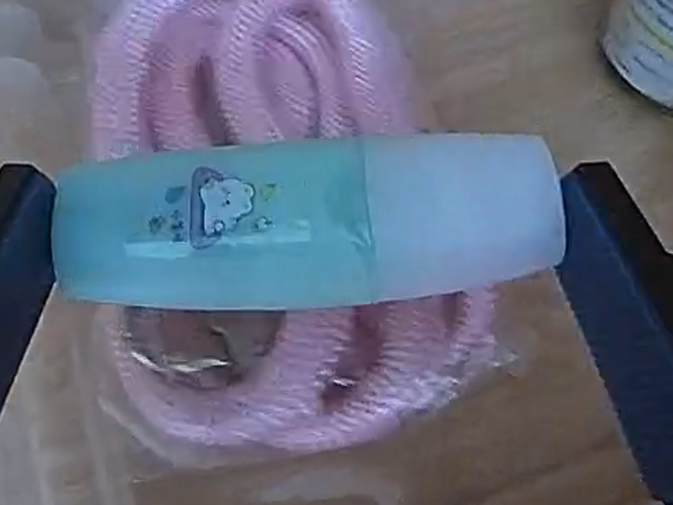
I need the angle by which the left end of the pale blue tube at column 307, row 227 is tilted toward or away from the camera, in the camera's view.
toward the camera by 3°
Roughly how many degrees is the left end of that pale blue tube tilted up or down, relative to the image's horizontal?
down by 3°
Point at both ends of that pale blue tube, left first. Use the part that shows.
column 52, row 233 and column 562, row 204
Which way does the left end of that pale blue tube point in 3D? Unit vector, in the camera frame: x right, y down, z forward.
x=-0.99, y=0.06, z=-0.08
